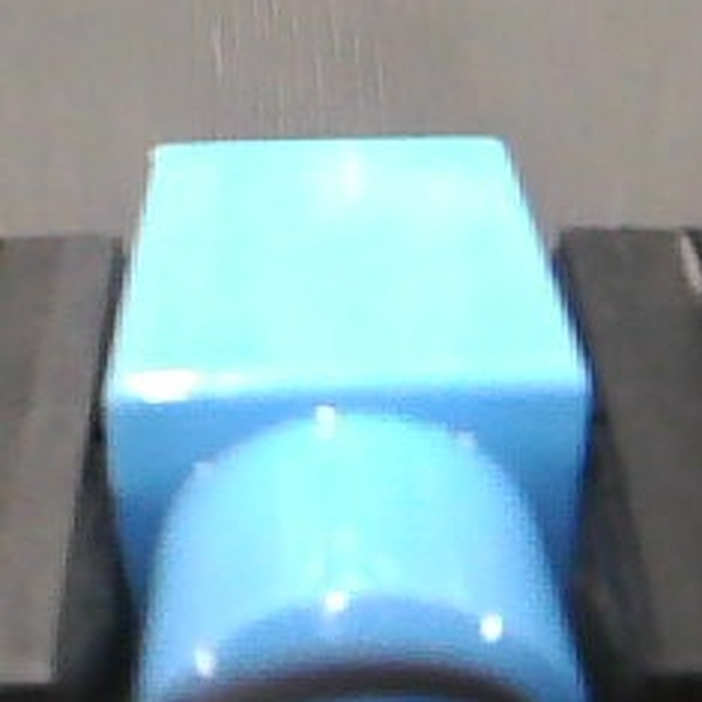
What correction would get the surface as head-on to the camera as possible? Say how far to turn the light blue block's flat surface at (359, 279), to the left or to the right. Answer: turn it left by 4 degrees
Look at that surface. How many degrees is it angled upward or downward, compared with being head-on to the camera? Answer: up by 52 degrees
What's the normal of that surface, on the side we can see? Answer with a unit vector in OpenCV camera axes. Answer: x=0.04, y=-0.76, z=-0.65
